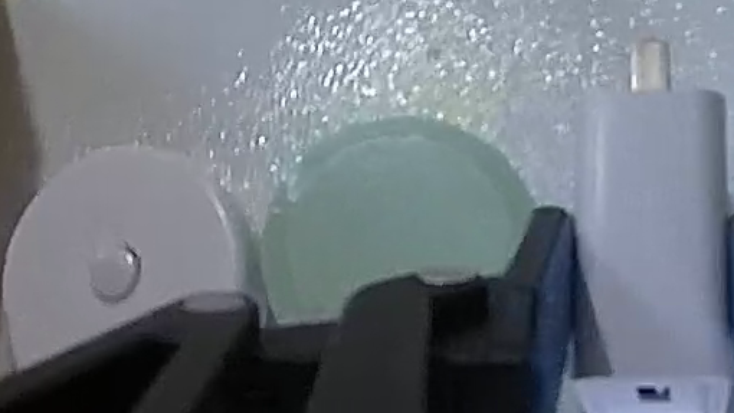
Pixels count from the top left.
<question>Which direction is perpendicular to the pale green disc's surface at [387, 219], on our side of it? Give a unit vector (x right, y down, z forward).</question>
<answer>x=-0.29, y=-0.34, z=-0.89</answer>
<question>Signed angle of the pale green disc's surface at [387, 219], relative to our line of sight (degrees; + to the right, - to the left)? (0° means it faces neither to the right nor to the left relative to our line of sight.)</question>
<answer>-17</answer>
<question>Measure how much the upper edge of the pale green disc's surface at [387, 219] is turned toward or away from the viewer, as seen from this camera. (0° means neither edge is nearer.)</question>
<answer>away by 20 deg</answer>
